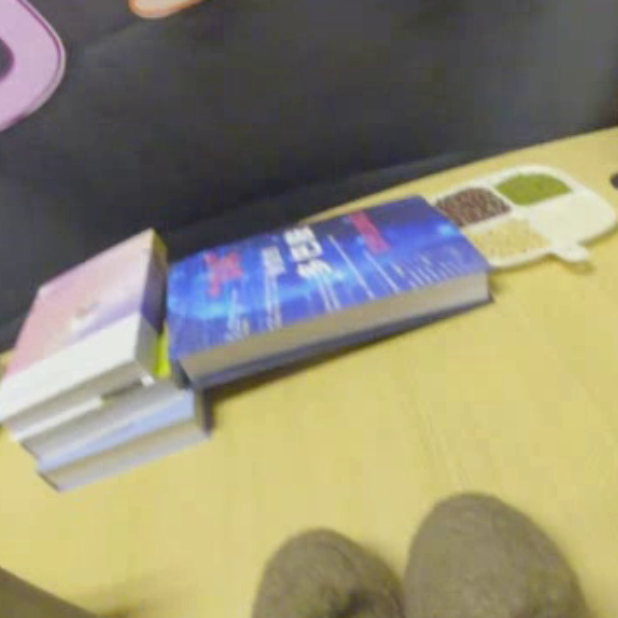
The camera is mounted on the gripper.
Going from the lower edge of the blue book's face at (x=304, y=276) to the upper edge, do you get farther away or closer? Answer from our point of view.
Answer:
Farther away
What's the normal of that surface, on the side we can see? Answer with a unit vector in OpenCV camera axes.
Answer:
[-0.26, -0.79, -0.55]
